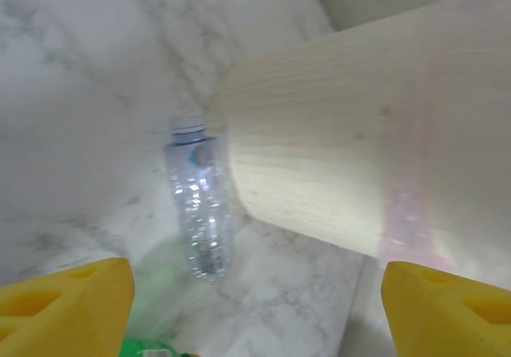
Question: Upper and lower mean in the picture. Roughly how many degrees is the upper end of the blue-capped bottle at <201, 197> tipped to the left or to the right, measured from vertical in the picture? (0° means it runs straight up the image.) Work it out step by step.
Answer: Ends: upper <189, 114>; lower <214, 280>
Result: 9 degrees left

